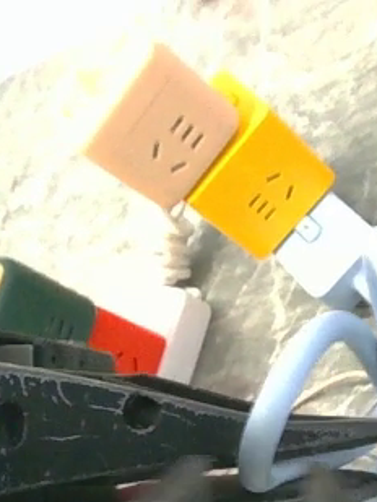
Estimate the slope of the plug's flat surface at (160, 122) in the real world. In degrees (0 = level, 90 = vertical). 87°
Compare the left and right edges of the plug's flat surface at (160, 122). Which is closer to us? the left edge
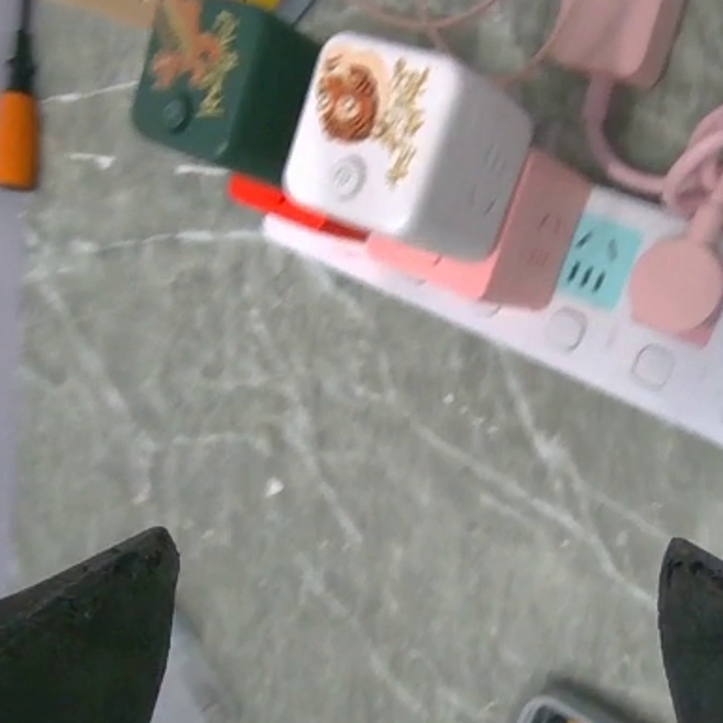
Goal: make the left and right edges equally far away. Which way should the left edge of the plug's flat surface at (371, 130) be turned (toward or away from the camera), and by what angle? turn it 34° toward the camera
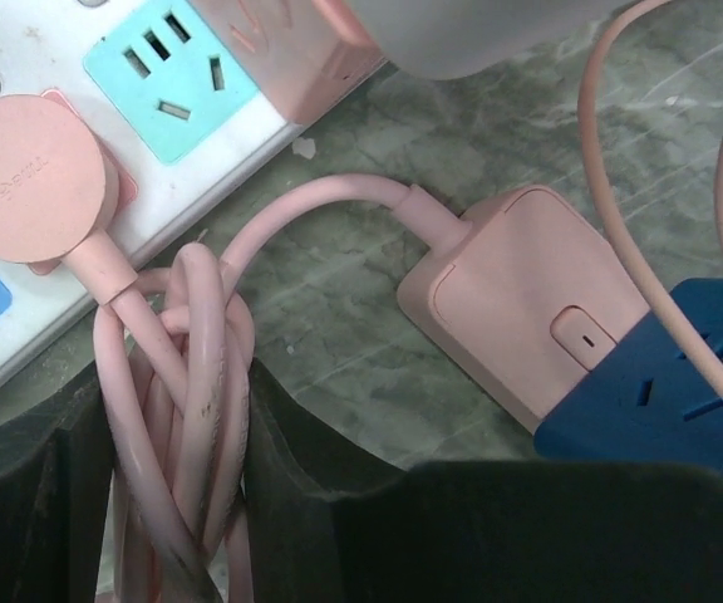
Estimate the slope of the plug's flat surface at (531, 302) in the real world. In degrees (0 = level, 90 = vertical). 7°
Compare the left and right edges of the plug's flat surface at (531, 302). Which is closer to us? the left edge
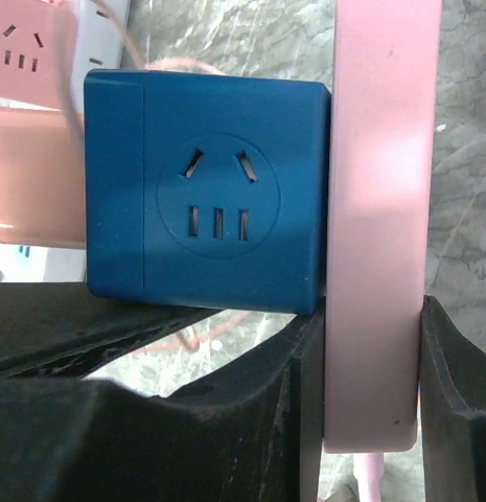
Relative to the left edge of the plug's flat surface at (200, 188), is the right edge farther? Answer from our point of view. no
